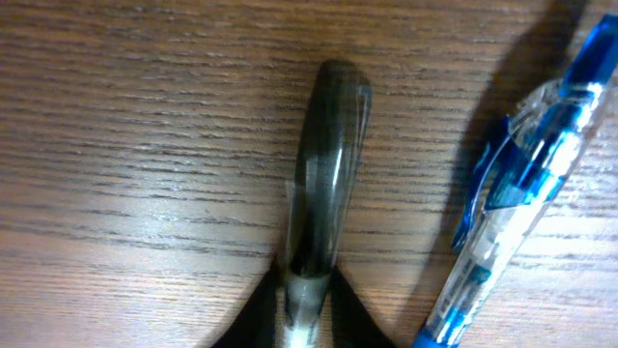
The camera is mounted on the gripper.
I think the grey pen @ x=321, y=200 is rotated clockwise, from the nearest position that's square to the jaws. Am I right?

Yep

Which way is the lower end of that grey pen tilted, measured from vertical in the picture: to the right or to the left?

To the left

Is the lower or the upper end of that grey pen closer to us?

The upper end

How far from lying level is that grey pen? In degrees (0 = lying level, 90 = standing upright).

8 degrees

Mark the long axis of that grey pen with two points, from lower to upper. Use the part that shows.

x=291, y=347 and x=348, y=62

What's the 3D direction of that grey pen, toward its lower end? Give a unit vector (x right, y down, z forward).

x=-0.16, y=0.90, z=0.40

